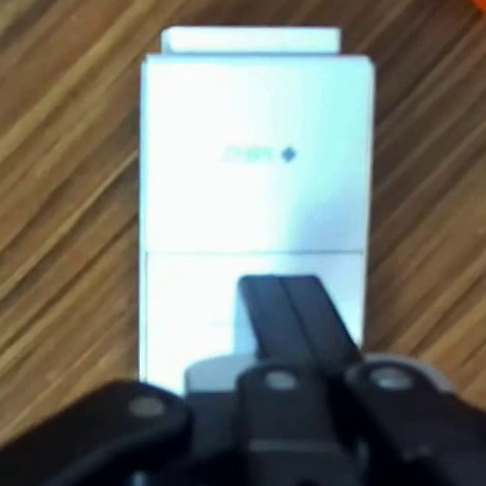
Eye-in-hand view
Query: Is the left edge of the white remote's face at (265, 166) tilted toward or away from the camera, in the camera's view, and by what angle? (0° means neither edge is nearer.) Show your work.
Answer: Normal (right, down, forward): x=0.14, y=0.15, z=-0.98
Result: Toward by 9 deg
